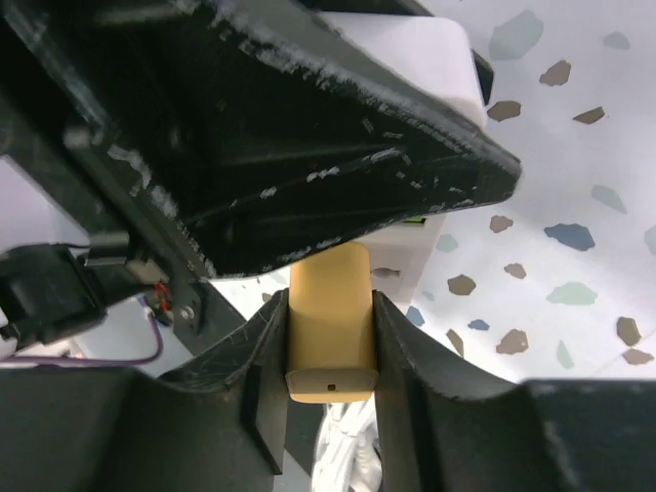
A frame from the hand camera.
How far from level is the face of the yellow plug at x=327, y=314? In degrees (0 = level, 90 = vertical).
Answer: 62°.
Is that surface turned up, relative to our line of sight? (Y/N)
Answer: Y
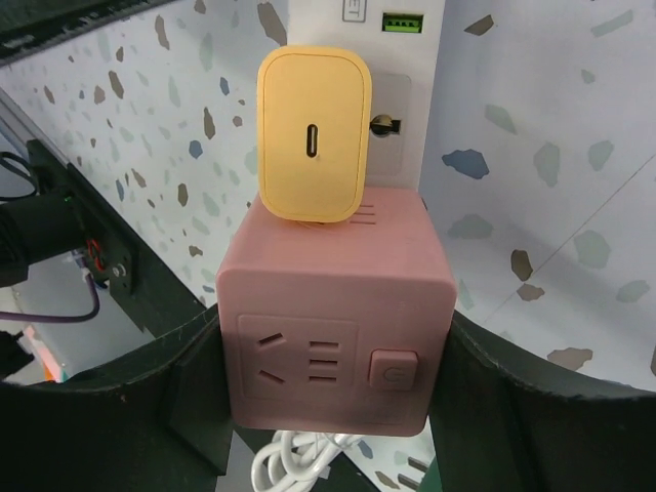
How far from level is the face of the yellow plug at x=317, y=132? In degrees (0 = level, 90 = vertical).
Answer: 36°.
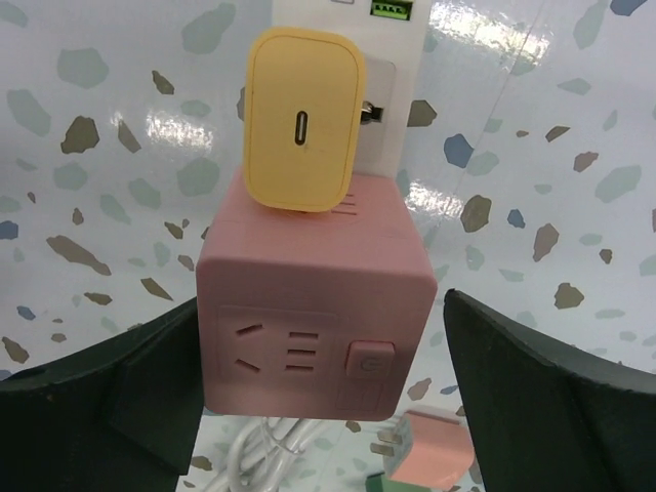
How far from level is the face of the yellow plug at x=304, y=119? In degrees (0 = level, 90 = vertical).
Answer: 3°.
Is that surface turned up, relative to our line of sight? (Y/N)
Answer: N
